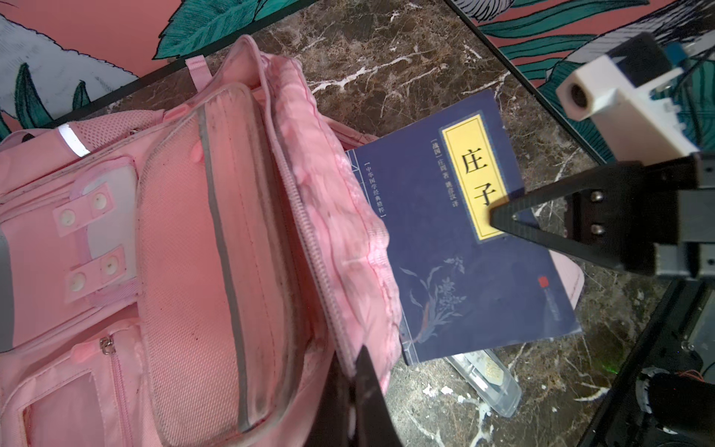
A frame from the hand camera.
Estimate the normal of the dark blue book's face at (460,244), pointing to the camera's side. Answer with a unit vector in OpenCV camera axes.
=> (-0.23, 0.00, -0.97)
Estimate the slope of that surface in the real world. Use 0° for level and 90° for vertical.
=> 27 degrees.
